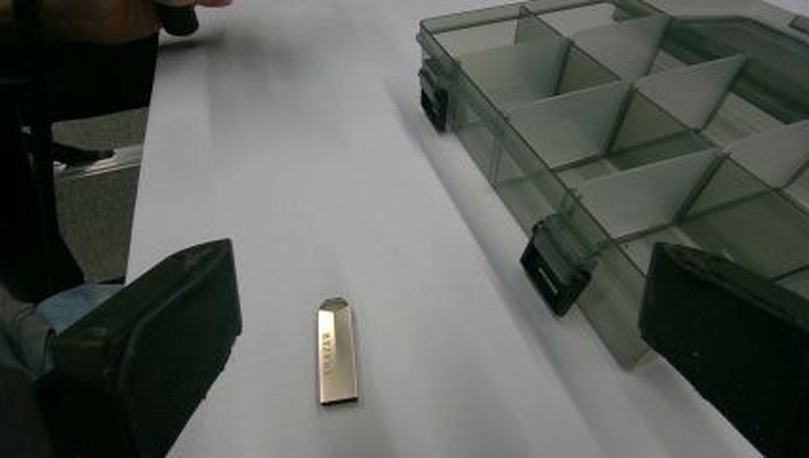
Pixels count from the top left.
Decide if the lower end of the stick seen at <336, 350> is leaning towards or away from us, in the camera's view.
towards us

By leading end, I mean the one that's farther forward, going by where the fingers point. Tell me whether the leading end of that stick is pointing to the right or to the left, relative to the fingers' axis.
to the left

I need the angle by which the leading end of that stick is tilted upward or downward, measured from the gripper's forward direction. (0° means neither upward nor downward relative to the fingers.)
upward by 35°

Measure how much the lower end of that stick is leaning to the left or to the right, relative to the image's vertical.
to the right by 2°

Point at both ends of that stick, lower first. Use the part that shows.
<338, 404> and <334, 299>

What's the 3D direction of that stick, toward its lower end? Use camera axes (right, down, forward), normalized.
x=0.13, y=0.80, z=-0.59

